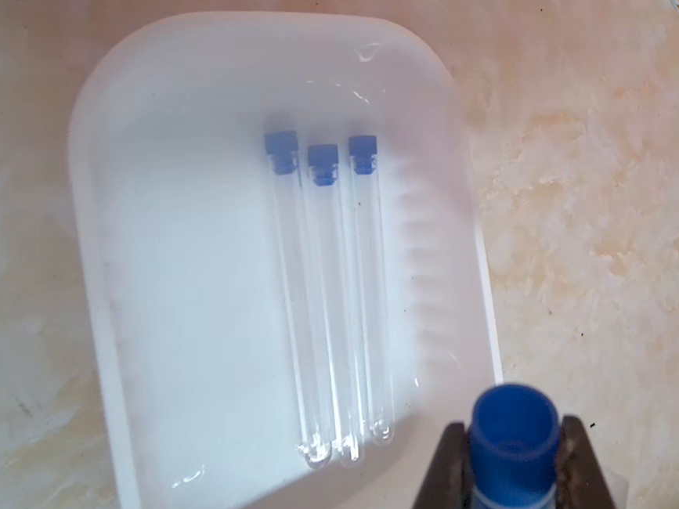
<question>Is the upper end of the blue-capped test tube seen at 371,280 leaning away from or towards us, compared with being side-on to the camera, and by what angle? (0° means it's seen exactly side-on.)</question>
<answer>11 degrees towards us</answer>
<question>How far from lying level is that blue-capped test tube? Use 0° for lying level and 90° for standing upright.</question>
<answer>2 degrees</answer>
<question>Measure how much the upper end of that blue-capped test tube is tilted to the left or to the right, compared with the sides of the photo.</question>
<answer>4 degrees to the left</answer>
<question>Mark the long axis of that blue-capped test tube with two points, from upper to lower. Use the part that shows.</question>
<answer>362,135 and 382,443</answer>
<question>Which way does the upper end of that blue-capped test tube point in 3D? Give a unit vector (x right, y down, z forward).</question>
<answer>(-0.09, -0.99, -0.14)</answer>
